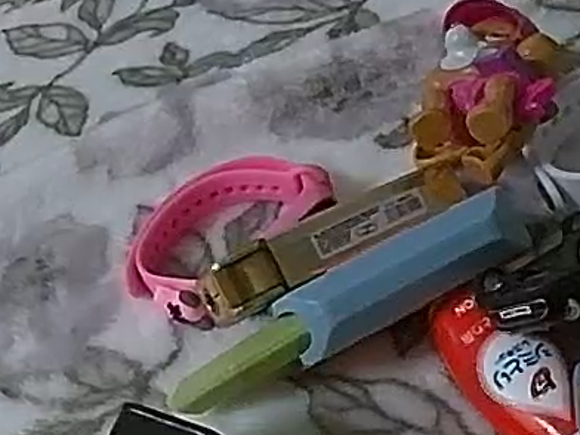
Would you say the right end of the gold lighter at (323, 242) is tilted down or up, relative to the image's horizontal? Up.
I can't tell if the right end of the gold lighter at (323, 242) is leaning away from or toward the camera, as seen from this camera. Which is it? Away.
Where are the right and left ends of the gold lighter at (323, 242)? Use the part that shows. (441, 183) and (206, 304)
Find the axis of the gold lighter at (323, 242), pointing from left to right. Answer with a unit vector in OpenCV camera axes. x=0.83, y=-0.41, z=0.38
